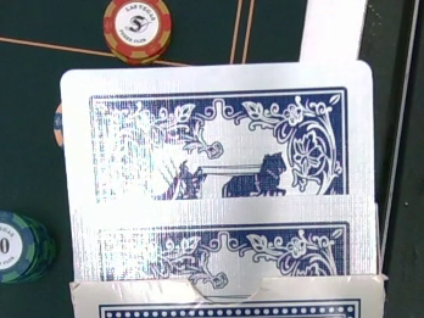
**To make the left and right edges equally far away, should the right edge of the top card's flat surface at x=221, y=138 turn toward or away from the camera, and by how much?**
turn it away from the camera by 4 deg

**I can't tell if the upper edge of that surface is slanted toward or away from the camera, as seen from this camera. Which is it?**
away from the camera

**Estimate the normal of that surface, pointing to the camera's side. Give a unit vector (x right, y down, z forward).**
(-0.09, -0.20, -0.98)

